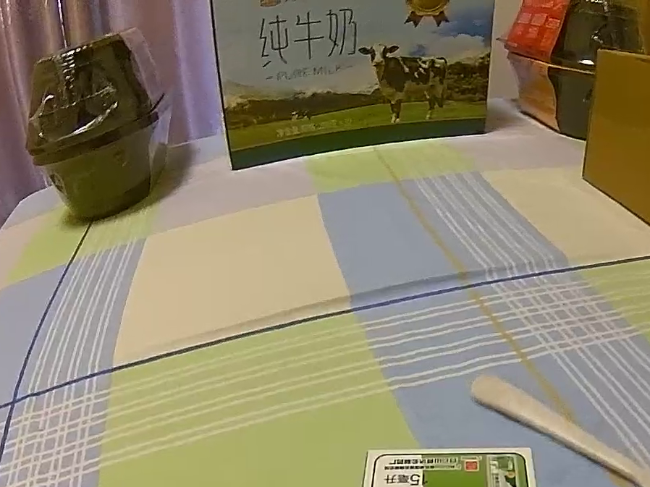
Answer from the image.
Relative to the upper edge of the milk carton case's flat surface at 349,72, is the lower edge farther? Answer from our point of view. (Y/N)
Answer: Y
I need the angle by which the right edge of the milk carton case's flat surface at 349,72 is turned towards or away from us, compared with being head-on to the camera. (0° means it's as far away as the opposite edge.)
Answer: away by 13°
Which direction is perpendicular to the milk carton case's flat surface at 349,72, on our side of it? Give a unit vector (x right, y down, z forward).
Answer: (0.20, 0.43, -0.88)
